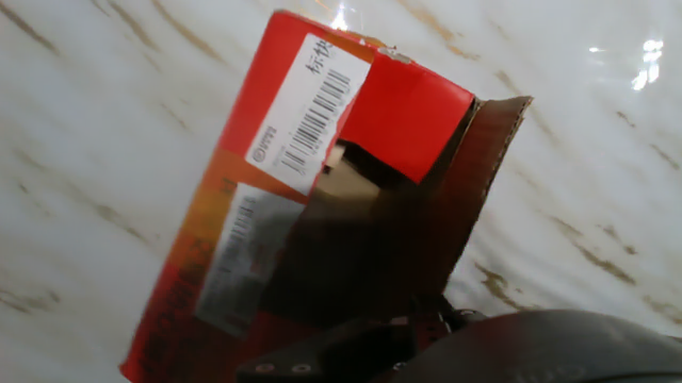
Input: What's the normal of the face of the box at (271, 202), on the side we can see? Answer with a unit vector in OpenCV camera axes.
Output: (-0.18, -0.01, -0.98)
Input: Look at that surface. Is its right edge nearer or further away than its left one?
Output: Nearer.
